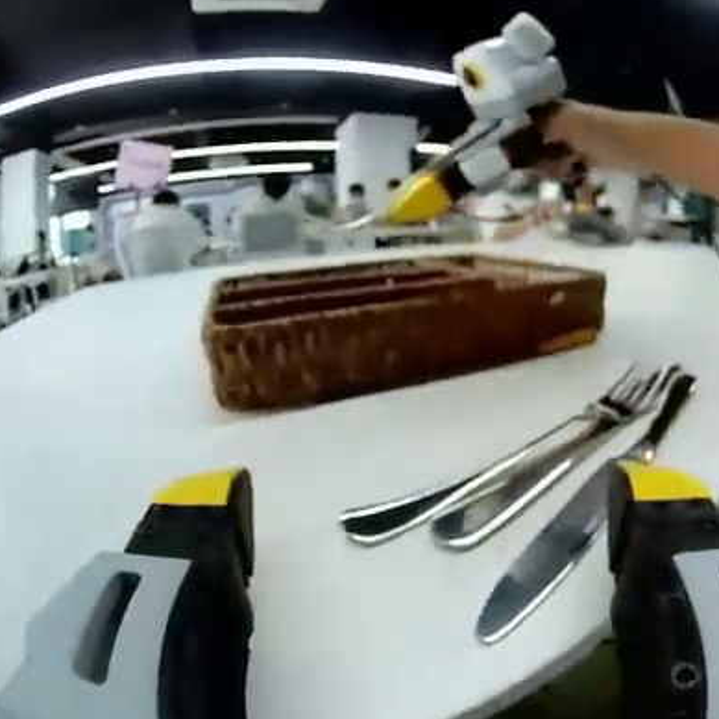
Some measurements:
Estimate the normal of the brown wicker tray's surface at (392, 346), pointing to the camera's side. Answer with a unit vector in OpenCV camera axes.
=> x=0.32, y=0.25, z=-0.92
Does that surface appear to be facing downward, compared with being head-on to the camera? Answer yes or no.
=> yes
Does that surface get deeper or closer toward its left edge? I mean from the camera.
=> closer
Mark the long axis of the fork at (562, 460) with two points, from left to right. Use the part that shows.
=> (436, 541) and (675, 363)
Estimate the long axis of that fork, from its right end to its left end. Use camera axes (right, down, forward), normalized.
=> x=-0.88, y=0.23, z=-0.40
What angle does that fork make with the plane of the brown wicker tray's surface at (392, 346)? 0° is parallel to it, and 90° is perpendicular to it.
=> 9°
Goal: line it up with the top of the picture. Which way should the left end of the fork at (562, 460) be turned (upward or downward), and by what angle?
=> turn it up by 37°
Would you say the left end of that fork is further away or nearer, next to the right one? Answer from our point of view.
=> nearer
